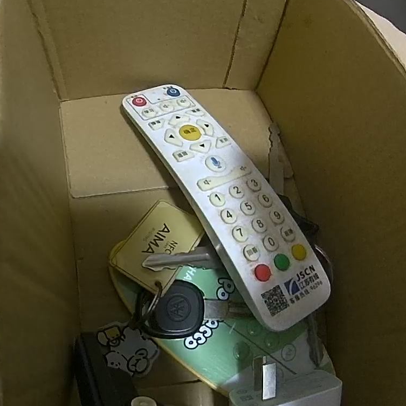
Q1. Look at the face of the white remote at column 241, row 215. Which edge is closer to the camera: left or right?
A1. the left edge

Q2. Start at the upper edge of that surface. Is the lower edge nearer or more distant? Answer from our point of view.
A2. nearer

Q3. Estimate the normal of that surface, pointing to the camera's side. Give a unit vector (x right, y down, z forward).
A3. [0.14, -0.54, -0.83]

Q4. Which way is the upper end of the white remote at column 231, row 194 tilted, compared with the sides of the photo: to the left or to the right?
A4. to the left

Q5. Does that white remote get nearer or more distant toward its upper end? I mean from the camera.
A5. more distant

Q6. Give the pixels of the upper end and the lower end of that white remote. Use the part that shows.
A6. column 139, row 83 and column 302, row 319

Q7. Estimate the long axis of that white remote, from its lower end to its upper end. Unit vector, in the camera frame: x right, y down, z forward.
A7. [-0.51, -0.76, 0.41]

